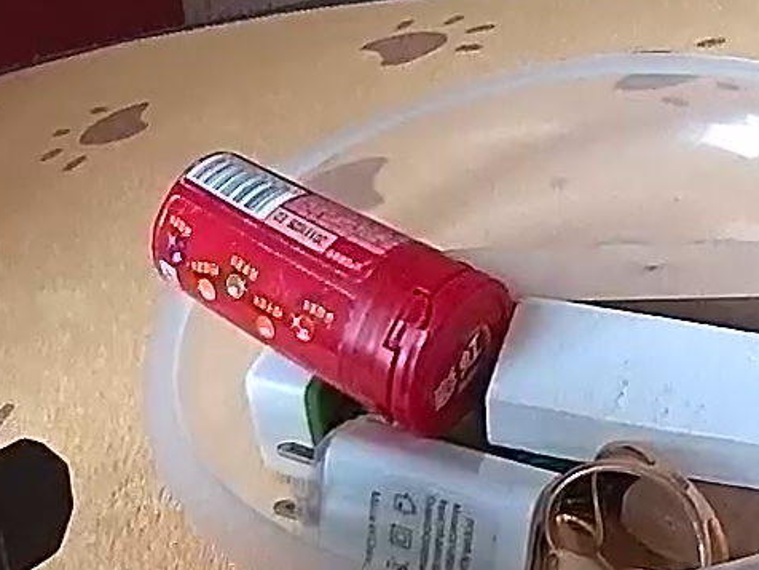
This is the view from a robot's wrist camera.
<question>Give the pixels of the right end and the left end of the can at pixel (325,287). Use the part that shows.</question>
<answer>(485,379) and (168,192)</answer>
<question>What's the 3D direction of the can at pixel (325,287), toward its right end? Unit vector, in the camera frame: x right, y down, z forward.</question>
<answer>(0.72, 0.38, -0.58)</answer>
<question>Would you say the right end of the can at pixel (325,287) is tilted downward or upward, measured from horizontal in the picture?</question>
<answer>downward</answer>
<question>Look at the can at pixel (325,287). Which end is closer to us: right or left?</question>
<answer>the right end</answer>
